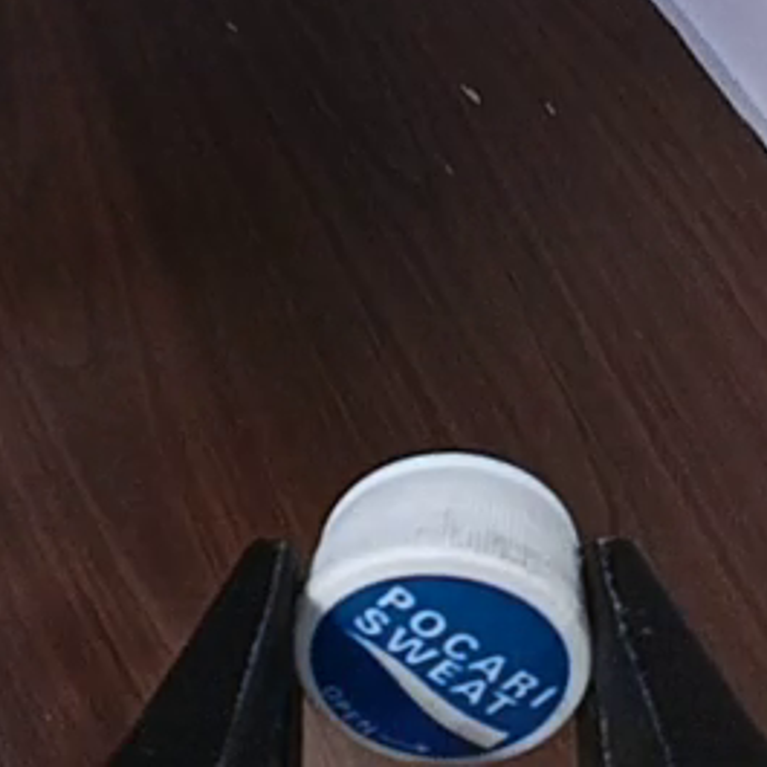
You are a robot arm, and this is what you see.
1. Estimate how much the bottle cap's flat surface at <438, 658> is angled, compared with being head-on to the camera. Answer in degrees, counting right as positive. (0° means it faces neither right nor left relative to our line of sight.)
-5
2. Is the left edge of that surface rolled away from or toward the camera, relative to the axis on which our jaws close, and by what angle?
4 degrees away from the camera
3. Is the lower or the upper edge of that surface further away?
the lower edge
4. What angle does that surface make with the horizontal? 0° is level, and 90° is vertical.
50 degrees
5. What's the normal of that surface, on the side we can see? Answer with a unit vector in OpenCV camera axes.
(-0.13, 0.39, -0.91)
